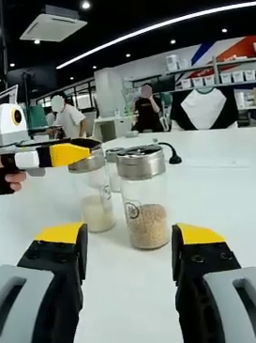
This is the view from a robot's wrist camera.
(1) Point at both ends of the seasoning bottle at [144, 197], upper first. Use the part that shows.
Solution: [139, 146] and [149, 249]
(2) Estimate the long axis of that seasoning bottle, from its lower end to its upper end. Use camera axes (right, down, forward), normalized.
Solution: [-0.11, -0.95, -0.30]
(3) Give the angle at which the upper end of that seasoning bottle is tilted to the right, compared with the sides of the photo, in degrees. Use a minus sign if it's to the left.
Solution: -5
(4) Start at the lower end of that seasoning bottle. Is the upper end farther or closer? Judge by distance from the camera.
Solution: closer
